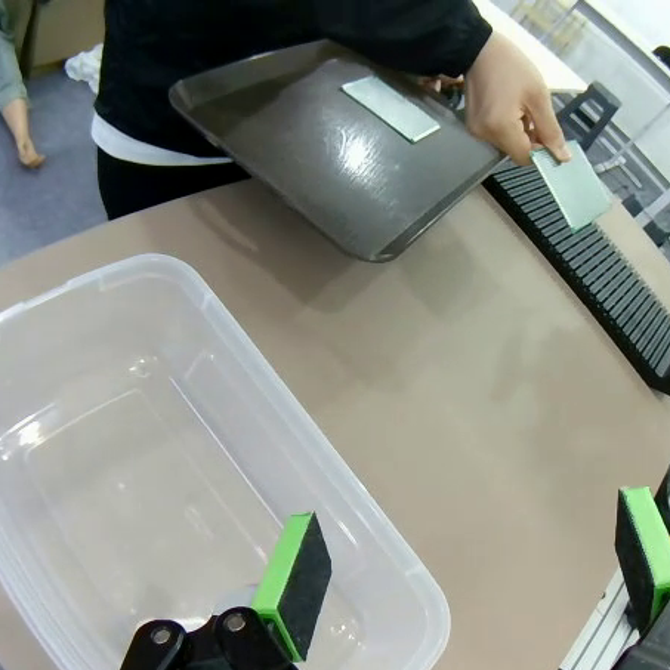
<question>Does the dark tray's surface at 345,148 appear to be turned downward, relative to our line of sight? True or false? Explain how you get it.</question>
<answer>Normal (right, down, forward): x=0.36, y=-0.49, z=-0.79
Result: false</answer>
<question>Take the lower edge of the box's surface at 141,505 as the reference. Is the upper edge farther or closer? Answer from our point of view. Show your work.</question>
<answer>Normal (right, down, forward): x=0.37, y=-0.51, z=-0.77
Result: farther</answer>
